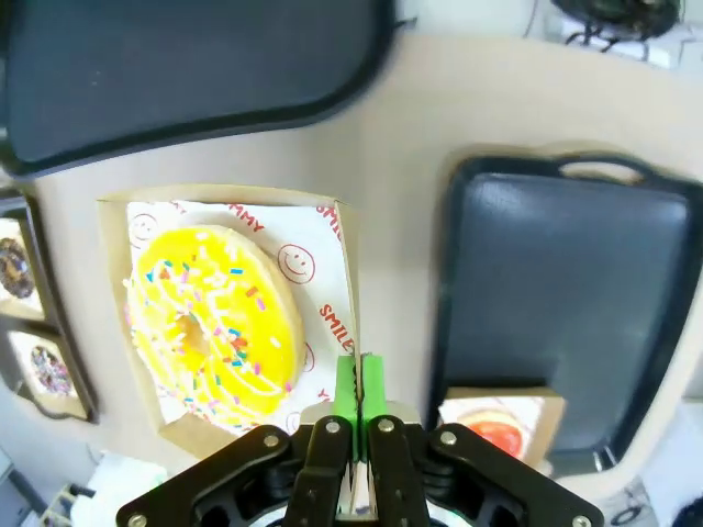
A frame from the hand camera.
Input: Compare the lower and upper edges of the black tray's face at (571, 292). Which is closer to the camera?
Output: upper
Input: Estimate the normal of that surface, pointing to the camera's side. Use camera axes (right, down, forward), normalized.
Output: x=-0.12, y=0.38, z=-0.92
